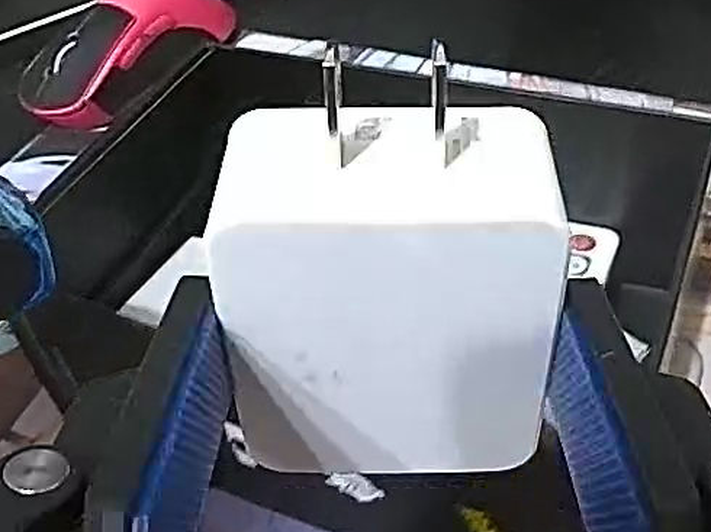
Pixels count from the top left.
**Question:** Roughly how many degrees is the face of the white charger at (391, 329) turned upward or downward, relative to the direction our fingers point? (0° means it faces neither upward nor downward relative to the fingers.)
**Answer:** down by 16 degrees

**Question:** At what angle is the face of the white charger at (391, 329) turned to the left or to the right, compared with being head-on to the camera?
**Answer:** left by 6 degrees

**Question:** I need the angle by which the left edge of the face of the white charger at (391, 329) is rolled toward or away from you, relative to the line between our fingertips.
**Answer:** away by 5 degrees

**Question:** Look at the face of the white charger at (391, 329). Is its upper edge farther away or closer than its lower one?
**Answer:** closer

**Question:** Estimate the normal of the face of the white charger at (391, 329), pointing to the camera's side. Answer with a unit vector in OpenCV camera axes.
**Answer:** x=-0.11, y=0.67, z=-0.73

